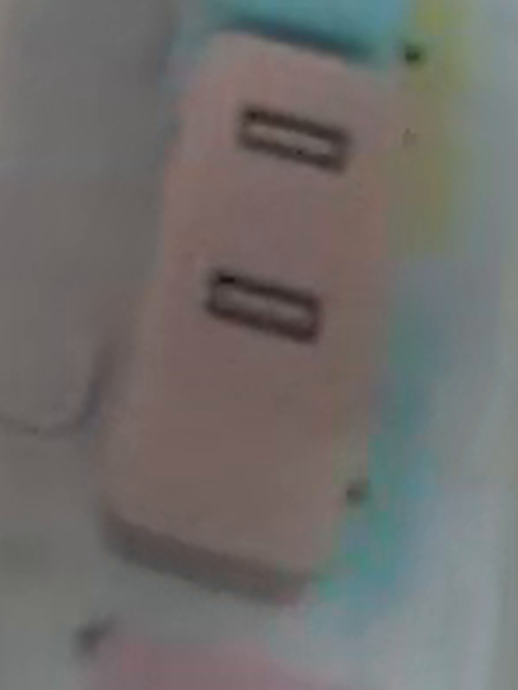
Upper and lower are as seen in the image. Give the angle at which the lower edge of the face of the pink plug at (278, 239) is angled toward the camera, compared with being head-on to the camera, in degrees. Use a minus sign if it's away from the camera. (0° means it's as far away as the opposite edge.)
24
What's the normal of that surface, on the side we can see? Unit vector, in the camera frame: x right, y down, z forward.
x=0.11, y=-0.38, z=-0.92
